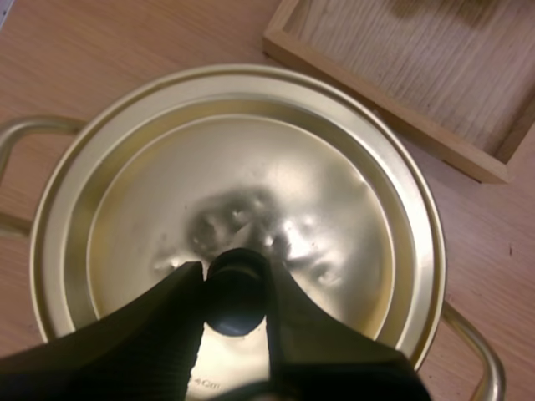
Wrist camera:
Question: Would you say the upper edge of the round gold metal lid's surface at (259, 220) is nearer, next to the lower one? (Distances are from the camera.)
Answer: yes

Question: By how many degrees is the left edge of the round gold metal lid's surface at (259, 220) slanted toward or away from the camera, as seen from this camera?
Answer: away by 3 degrees

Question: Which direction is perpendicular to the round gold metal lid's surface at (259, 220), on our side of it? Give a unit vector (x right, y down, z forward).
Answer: (-0.03, 0.08, -1.00)

